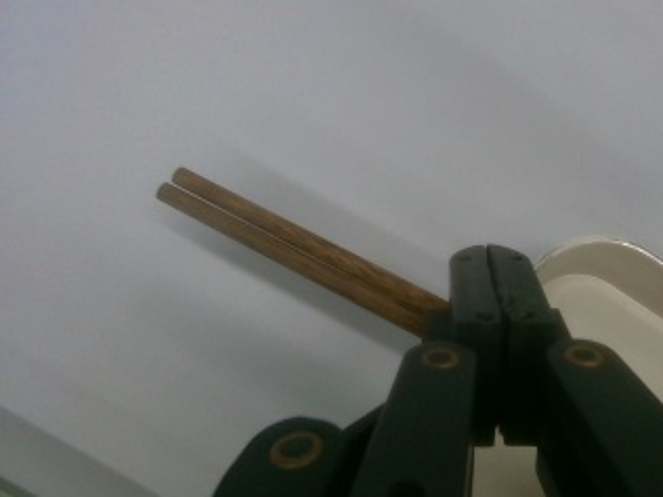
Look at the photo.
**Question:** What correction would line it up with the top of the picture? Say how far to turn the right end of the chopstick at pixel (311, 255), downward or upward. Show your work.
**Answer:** Ends: right (438, 321); left (164, 179)
Result: Turn it 28 deg up.

